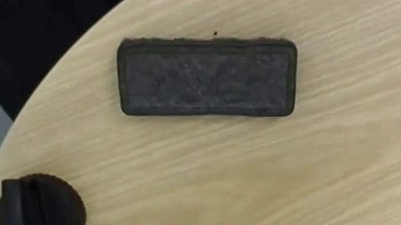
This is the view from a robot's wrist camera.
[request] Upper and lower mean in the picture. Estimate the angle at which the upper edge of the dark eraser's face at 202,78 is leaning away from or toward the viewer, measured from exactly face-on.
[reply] 5 deg toward
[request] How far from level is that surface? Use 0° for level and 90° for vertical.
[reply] 4 deg
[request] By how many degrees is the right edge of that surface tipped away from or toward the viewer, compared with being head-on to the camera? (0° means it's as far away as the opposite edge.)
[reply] 4 deg toward
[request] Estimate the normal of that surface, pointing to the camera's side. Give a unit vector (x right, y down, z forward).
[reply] (-0.08, 0.14, -0.99)
